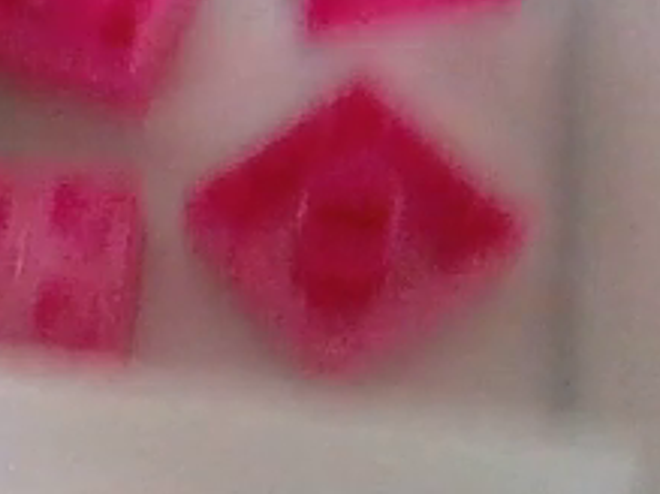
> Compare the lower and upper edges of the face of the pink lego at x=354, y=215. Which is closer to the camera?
The lower edge
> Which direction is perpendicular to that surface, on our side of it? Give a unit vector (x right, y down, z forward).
[-0.01, -0.32, -0.95]
